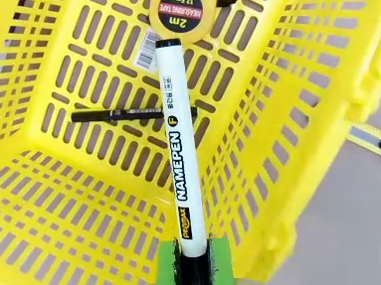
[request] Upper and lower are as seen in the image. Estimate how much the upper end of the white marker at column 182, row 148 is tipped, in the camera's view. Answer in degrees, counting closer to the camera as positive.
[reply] 17
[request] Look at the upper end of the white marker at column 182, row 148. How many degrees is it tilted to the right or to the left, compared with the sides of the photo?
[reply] left by 7 degrees
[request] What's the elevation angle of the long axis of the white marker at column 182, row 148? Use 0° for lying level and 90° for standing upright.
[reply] 2 degrees
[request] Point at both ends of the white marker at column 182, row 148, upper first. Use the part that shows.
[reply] column 169, row 39 and column 194, row 257
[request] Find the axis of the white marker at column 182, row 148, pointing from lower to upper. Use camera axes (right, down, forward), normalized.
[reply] [-0.11, -0.96, -0.25]
